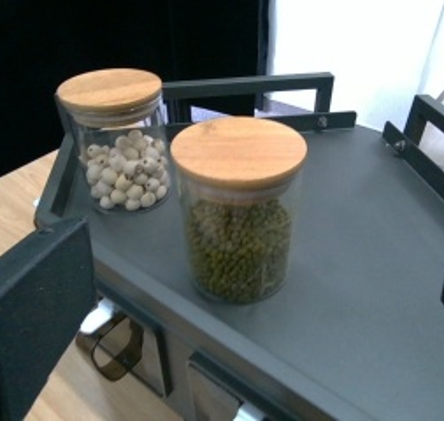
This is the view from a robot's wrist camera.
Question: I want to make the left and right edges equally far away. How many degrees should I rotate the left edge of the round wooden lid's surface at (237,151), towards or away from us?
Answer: 0 degrees

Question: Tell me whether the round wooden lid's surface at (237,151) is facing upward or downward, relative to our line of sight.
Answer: upward

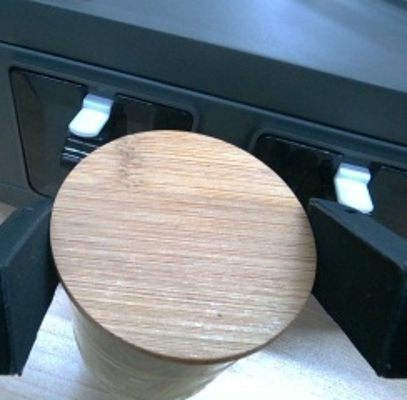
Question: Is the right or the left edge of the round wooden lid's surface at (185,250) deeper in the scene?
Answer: the right edge

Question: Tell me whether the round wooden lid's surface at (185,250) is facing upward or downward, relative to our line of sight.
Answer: upward

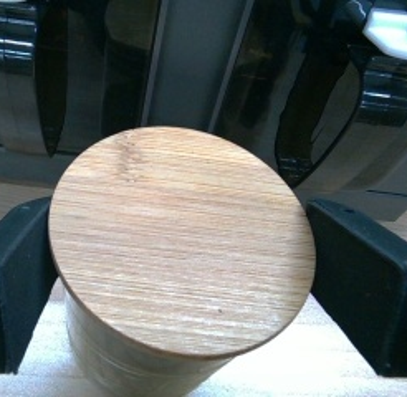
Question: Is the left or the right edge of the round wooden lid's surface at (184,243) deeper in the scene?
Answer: the right edge

